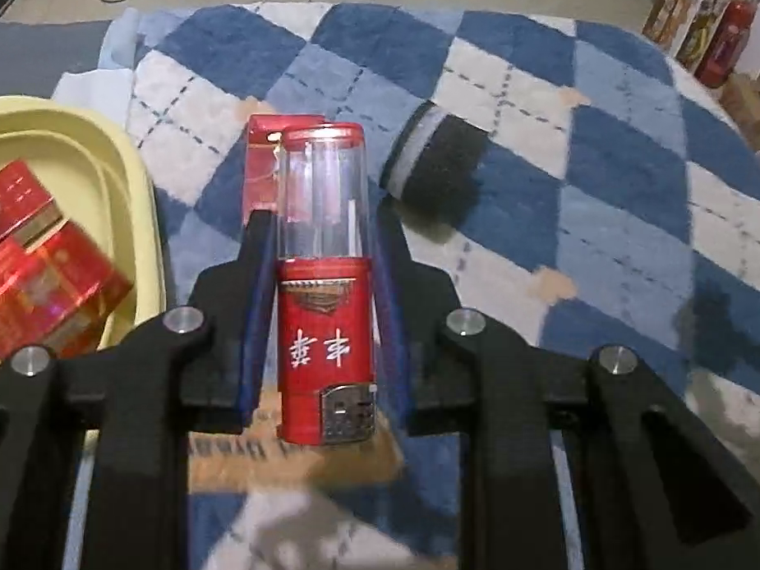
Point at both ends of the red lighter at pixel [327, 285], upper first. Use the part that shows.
[321, 124] and [332, 445]
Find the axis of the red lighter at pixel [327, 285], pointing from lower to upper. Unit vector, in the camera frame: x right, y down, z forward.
[-0.06, -1.00, 0.05]
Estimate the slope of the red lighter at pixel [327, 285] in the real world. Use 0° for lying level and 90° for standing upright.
20°.
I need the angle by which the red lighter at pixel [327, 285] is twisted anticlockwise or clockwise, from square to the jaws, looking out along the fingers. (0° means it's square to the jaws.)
Anticlockwise by 2°.
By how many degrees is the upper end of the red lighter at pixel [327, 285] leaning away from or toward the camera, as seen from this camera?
Away from the camera by 4°.
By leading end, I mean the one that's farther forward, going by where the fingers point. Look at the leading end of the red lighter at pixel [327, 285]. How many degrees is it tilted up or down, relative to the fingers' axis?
Up by 50°.
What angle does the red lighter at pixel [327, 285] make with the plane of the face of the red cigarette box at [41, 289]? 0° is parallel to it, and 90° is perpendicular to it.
25°.
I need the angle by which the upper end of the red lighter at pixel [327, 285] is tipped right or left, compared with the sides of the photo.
Left by 2°.
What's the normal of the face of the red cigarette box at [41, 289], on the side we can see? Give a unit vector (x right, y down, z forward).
[0.07, -0.47, -0.88]
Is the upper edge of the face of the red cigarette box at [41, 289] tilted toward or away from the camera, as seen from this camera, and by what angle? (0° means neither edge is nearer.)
Away from the camera by 32°.
